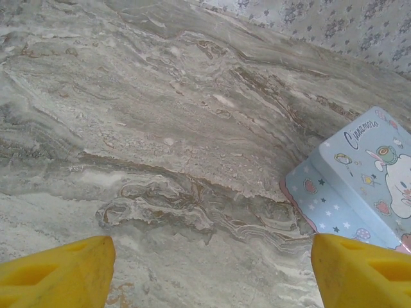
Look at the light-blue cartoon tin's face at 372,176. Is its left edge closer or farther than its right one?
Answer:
Closer
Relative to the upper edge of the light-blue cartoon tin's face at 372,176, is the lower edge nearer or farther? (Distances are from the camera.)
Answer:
Nearer
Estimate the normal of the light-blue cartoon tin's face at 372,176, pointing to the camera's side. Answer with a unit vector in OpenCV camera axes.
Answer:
(0.33, -0.53, -0.78)
